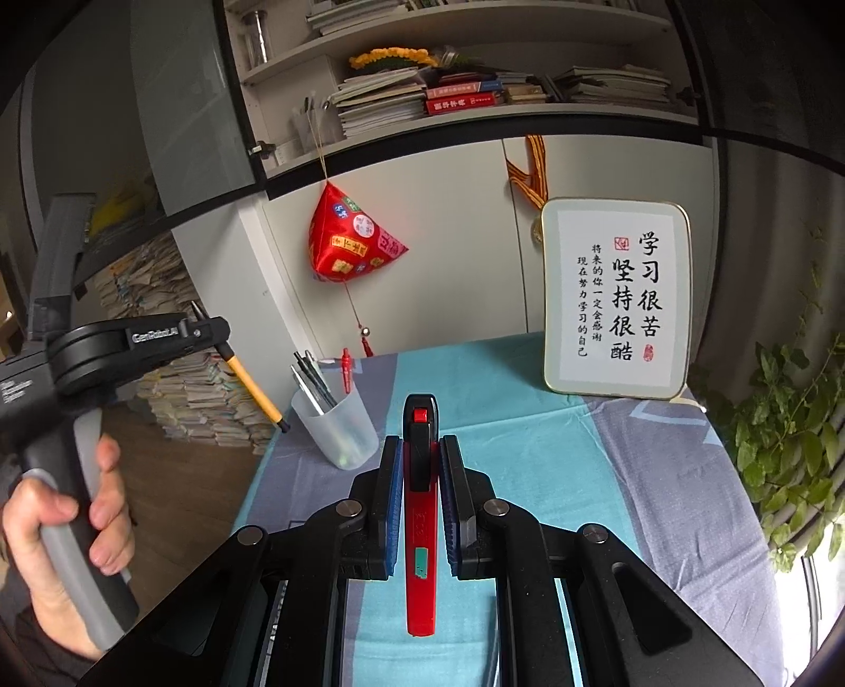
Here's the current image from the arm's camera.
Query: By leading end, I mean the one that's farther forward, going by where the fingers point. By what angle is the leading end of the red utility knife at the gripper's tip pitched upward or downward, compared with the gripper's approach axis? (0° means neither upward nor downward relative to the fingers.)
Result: upward by 71°
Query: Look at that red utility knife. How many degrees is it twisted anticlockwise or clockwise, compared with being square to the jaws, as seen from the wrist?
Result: anticlockwise by 1°
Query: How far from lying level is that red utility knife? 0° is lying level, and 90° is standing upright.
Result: 48°
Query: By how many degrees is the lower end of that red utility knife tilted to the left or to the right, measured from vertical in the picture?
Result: to the right by 1°
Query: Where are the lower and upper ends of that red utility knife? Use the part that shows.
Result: 422,636 and 419,394
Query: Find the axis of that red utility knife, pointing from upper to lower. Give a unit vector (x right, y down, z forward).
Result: [0.01, 0.99, -0.13]
